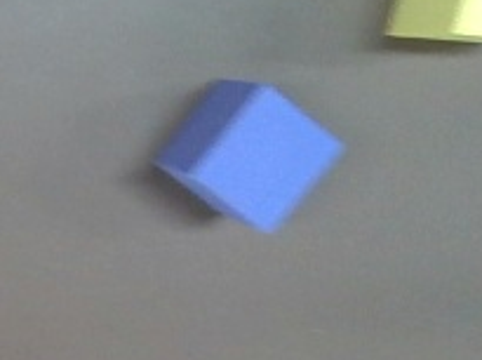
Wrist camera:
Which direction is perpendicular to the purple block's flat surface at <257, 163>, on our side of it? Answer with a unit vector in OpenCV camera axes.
(0.39, 0.17, -0.91)
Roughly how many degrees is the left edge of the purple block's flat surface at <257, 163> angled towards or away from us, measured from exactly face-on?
towards by 24 deg
